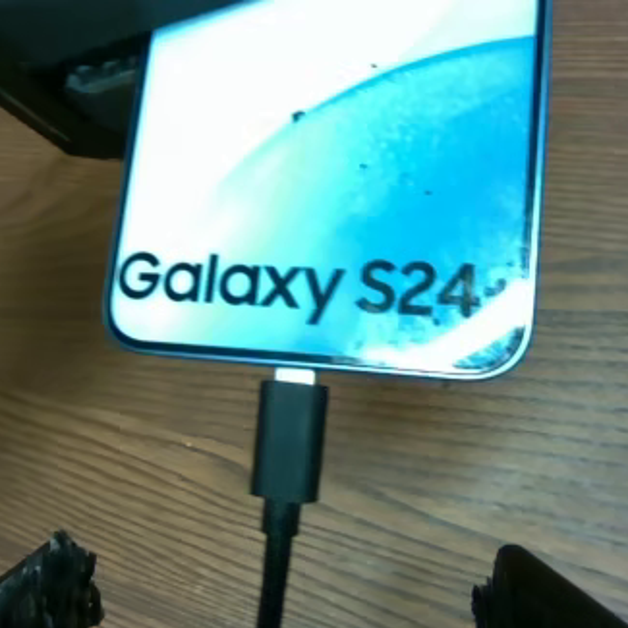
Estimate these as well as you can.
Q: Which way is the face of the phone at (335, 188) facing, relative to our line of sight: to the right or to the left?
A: Left.
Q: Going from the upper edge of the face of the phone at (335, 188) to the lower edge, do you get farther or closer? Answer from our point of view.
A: Closer.
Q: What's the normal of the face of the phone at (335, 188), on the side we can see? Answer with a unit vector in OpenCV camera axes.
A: [-0.22, -0.20, -0.96]
